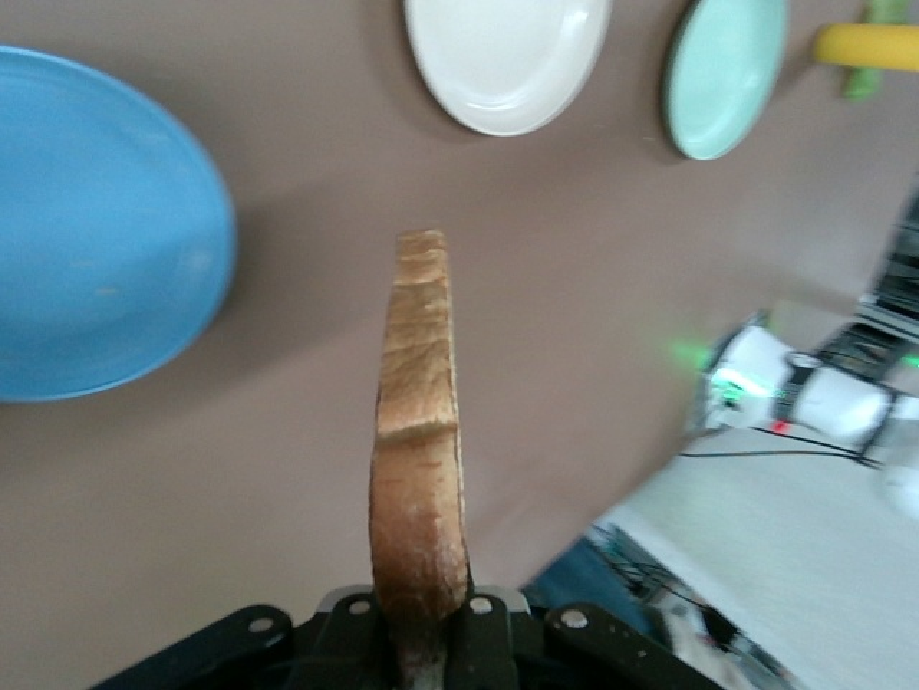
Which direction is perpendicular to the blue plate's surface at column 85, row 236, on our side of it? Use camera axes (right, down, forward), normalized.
x=0.57, y=0.45, z=-0.68

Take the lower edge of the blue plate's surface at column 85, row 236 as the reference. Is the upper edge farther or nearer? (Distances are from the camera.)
Nearer

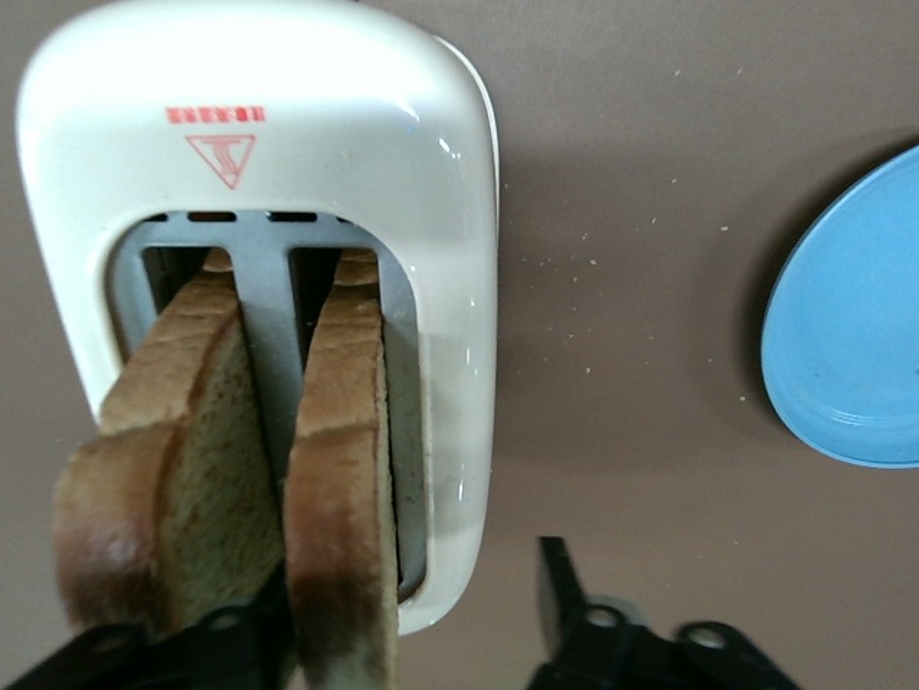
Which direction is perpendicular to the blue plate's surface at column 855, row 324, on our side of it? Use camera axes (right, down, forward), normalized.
x=0.00, y=0.42, z=-0.91

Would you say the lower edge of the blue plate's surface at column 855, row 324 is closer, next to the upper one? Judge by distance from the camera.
No

